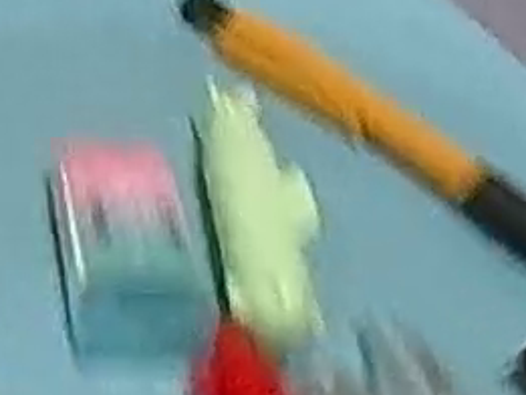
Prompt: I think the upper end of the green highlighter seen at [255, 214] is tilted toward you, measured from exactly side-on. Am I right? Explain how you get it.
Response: Ends: upper [218, 77]; lower [290, 353]
Axis, lower to upper (right, down, forward): (-0.16, -0.61, 0.78)
Result: No.

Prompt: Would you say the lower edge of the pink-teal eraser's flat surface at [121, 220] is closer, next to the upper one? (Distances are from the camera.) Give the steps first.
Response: Normal (right, down, forward): (0.23, -0.81, -0.53)
Result: Yes.

